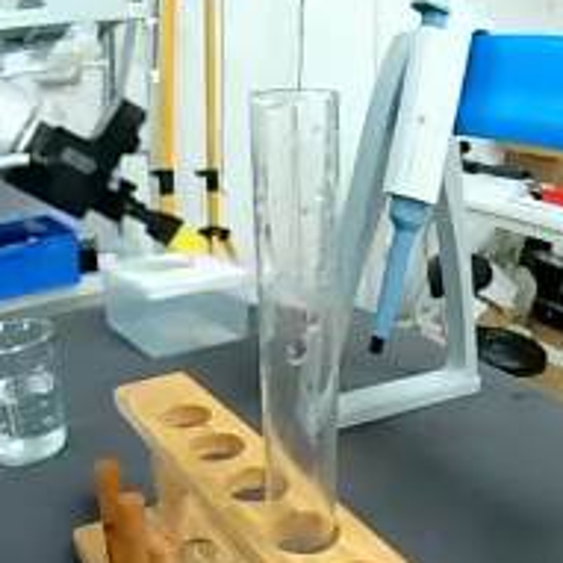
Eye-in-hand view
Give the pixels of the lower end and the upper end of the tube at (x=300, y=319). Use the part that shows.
(x=309, y=552) and (x=287, y=89)
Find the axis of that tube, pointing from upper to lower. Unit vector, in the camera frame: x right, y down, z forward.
(0.06, 0.96, 0.28)
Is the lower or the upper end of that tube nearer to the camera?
Upper
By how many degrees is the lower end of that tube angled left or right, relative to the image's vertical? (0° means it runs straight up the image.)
3 deg right
